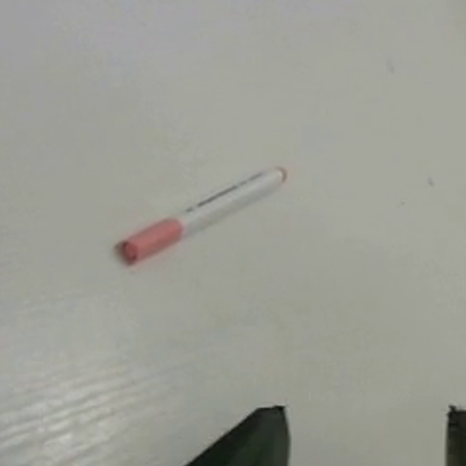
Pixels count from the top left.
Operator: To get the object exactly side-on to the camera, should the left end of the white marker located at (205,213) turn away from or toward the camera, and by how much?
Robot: Turn it away from the camera by 47°
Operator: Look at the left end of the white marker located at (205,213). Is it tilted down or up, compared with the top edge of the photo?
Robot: Down
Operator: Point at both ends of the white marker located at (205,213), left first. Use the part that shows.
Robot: (122,256) and (285,171)
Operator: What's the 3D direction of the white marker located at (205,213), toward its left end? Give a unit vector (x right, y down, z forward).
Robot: (-0.58, 0.35, -0.73)
